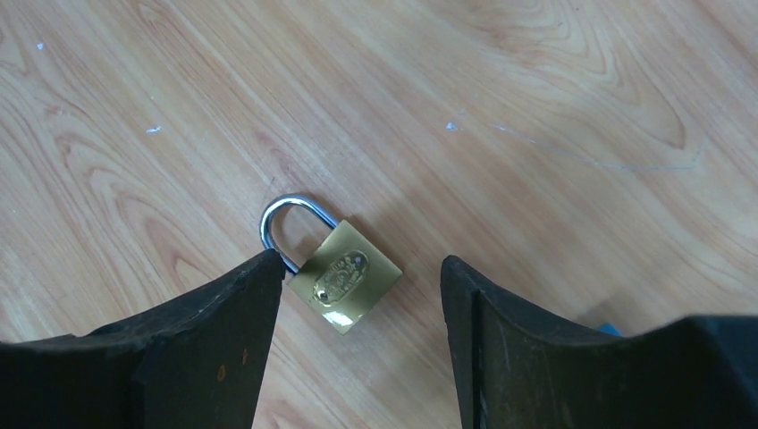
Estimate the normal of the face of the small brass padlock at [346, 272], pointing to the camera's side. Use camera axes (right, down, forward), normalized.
[-0.15, 0.04, -0.99]
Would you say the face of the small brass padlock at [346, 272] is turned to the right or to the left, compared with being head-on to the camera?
left
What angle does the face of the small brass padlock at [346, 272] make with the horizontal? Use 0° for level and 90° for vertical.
6°
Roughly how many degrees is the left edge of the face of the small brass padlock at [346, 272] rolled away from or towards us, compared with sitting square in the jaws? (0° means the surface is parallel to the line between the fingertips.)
8° away
